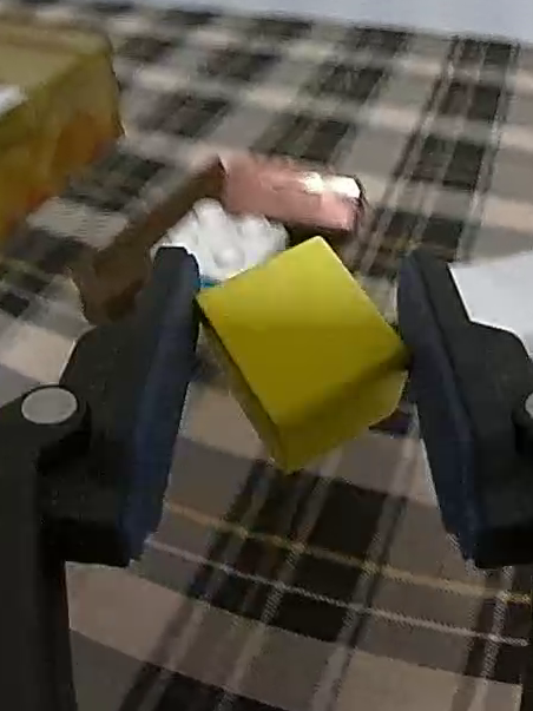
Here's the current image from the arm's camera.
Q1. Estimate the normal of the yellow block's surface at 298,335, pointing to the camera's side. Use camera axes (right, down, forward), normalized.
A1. (0.04, -0.34, -0.94)

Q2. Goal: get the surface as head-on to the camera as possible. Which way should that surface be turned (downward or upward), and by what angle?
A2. turn it downward by 22 degrees

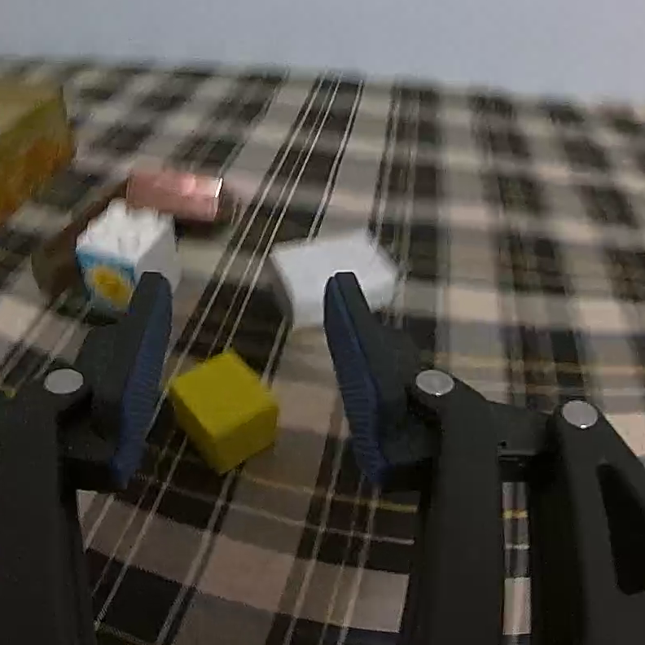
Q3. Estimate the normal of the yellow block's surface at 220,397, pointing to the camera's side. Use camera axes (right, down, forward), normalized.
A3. (0.11, -0.67, -0.73)

